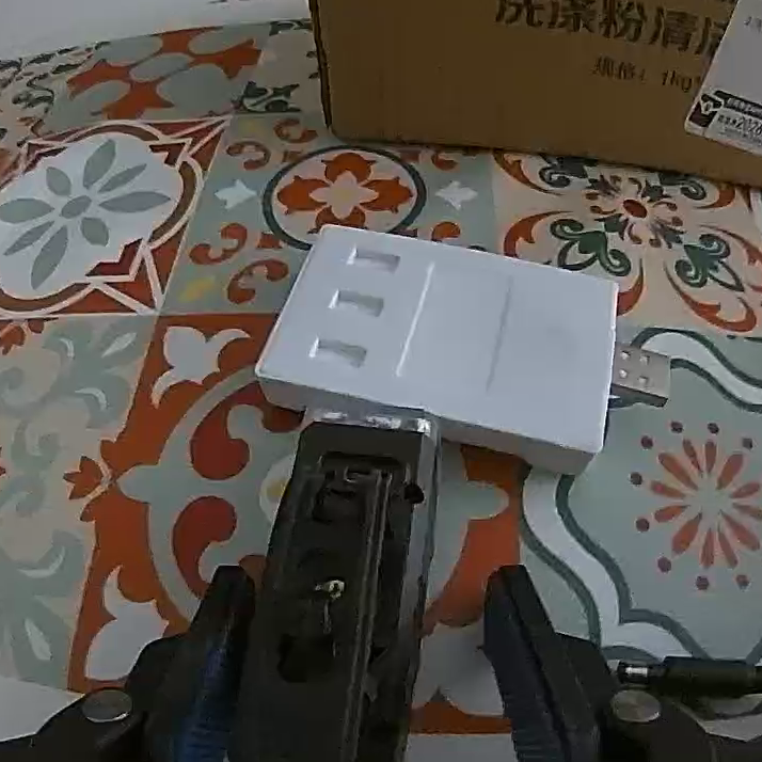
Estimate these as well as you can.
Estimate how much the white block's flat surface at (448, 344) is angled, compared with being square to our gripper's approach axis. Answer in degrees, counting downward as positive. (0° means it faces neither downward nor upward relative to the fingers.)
-44
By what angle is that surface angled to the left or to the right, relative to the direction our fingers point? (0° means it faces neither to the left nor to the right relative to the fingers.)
Left by 5 degrees.
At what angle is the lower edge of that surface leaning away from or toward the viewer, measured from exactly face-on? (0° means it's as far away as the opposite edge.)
Toward by 35 degrees.
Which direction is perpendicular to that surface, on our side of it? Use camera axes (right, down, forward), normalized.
x=-0.04, y=-0.53, z=-0.85
